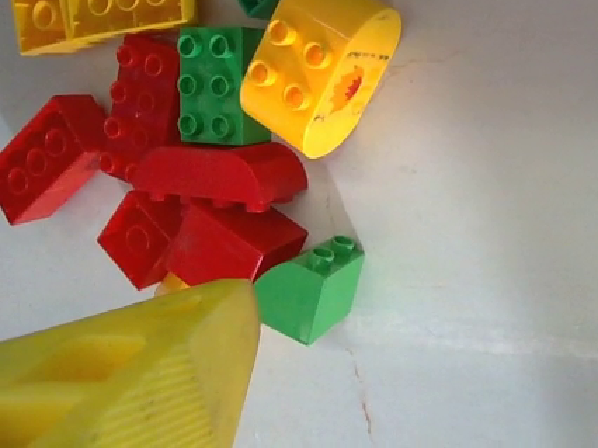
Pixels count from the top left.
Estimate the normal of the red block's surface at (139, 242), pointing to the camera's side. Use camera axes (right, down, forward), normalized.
x=-0.55, y=0.19, z=-0.81
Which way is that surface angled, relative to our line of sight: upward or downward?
down
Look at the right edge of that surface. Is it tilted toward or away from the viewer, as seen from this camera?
toward
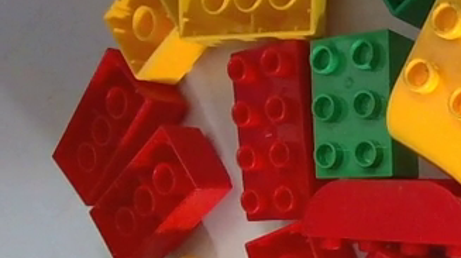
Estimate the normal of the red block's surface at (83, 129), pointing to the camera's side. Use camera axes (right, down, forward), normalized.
x=-0.72, y=-0.06, z=-0.69
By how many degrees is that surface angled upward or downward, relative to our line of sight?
up by 3°
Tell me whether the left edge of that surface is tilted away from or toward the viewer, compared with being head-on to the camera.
away
